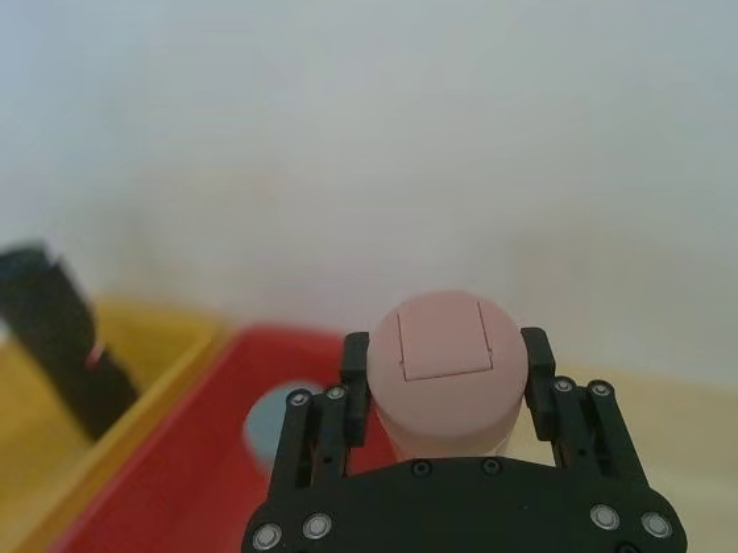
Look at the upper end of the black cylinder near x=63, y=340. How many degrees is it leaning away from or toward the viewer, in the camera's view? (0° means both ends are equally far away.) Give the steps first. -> Ends: upper x=6, y=251; lower x=118, y=425
Axis, lower to upper (right, down, forward): [-0.10, -0.76, -0.64]
Result: 37° toward the viewer
